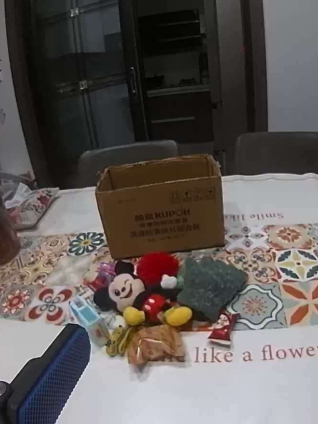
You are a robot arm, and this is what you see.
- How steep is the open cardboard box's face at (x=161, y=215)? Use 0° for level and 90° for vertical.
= 90 degrees
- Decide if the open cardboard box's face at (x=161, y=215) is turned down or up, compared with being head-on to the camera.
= Down
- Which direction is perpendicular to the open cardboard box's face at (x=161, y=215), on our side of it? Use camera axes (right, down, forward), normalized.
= [-0.02, 0.48, -0.88]
